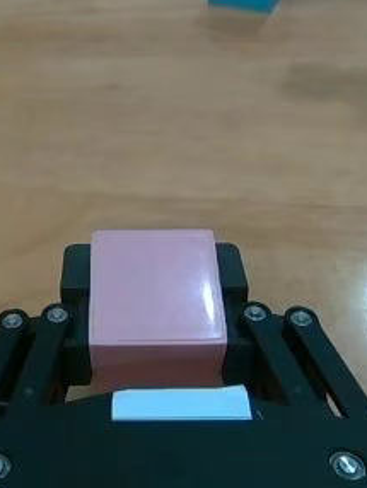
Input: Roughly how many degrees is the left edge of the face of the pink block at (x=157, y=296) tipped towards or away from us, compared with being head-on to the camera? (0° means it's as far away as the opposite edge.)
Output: 1° towards us
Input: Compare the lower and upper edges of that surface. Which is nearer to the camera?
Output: the lower edge
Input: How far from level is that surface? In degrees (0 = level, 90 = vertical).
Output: 11°
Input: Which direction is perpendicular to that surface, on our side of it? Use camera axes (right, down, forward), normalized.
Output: [0.04, -0.70, -0.71]
